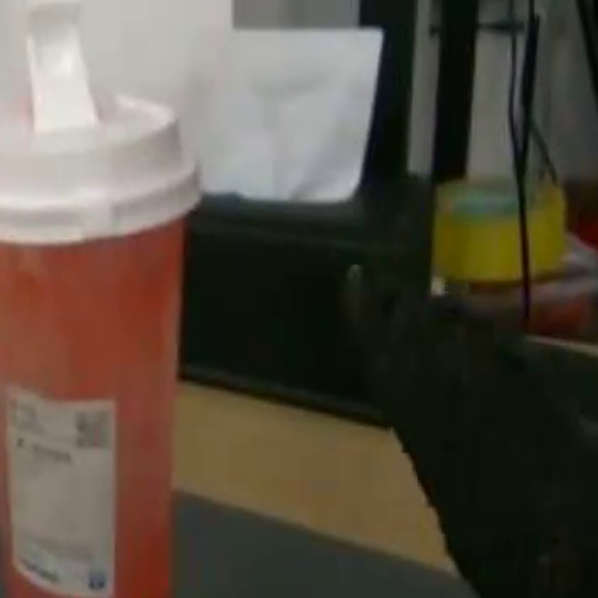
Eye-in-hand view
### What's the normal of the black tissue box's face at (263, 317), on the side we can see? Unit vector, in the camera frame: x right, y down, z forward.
x=-0.21, y=0.28, z=-0.93

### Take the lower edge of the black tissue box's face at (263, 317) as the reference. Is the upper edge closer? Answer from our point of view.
yes

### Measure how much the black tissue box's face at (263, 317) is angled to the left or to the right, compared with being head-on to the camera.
15° left

